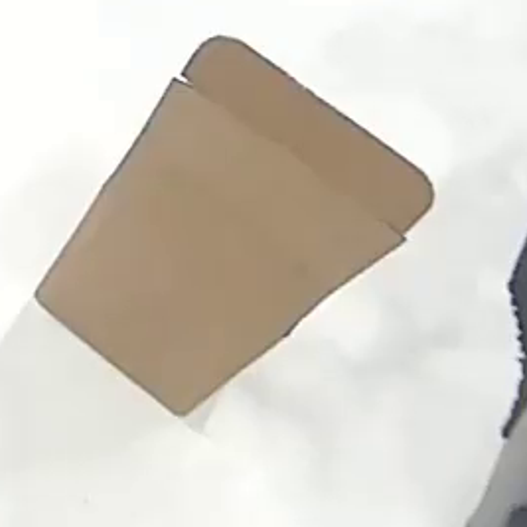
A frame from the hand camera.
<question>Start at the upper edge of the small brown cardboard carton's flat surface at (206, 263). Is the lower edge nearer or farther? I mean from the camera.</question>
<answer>farther</answer>
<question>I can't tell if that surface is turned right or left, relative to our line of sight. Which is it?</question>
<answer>left</answer>
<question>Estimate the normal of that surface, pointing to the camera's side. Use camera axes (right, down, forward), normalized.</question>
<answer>(-0.36, 0.64, -0.68)</answer>
